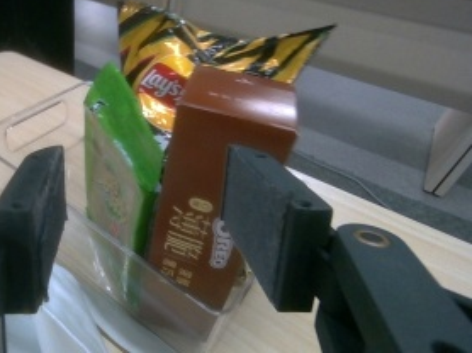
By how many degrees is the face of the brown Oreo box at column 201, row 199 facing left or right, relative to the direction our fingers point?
24° left

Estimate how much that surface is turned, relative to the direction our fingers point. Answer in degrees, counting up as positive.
-17

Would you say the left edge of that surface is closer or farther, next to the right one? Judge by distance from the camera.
farther

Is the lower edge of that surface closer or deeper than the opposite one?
deeper

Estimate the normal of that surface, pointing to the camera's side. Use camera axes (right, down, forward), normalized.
(-0.13, 0.58, -0.80)

